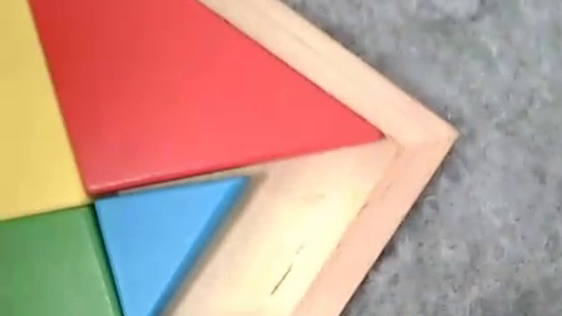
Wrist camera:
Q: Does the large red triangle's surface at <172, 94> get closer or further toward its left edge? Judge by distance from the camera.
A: Further.
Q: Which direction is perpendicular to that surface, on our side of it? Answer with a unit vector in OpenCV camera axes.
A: [-0.16, -0.06, -0.99]
